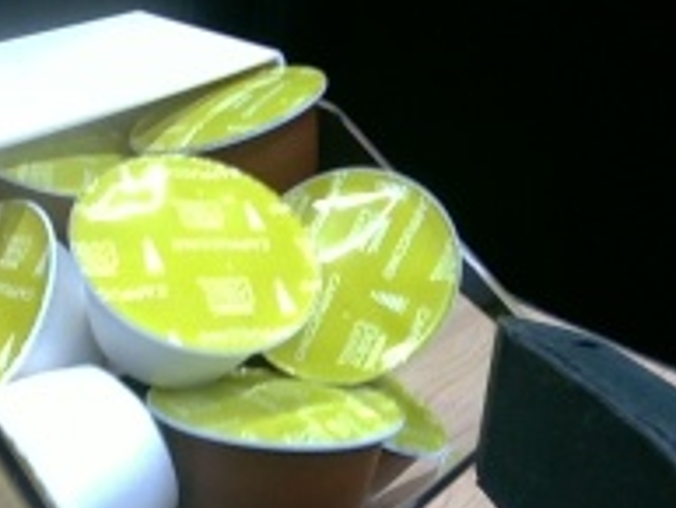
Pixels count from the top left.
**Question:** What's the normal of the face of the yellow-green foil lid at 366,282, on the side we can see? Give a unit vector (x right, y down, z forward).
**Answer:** x=-0.17, y=-0.33, z=-0.93

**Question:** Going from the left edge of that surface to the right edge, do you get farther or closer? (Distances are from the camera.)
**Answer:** Closer

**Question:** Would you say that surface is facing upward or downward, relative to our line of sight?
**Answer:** Upward

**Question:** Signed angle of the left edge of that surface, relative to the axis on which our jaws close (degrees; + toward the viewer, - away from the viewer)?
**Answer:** -23

